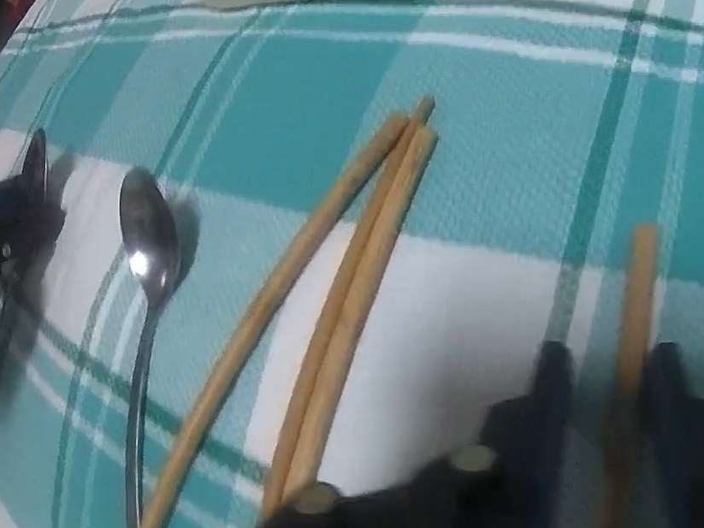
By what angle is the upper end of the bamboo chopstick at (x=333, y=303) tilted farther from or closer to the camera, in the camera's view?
7 deg farther
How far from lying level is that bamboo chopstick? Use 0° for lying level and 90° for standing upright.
1 deg
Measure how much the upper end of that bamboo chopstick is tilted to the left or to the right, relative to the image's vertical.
21 deg right
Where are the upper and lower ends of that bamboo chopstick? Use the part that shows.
(x=427, y=95) and (x=268, y=519)
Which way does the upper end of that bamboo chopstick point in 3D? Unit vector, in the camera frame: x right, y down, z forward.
x=0.39, y=-0.90, z=0.18
